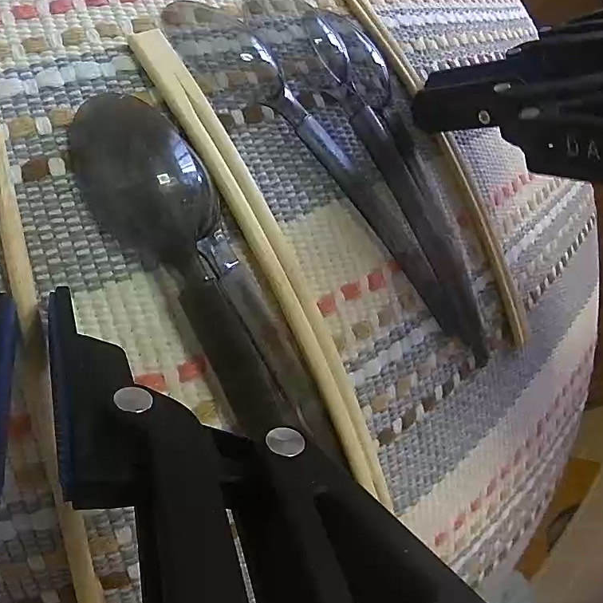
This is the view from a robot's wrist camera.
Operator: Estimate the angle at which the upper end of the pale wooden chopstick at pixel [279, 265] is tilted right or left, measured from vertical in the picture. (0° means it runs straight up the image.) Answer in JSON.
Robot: {"direction": "left", "degrees": 26}
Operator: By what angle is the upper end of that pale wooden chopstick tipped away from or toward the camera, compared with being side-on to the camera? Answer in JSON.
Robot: {"direction": "toward", "degrees": 9}
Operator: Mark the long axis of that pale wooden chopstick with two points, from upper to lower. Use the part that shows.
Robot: [139, 30] and [380, 514]
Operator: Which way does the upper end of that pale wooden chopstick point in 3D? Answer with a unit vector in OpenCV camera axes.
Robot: (-0.45, -0.87, -0.20)
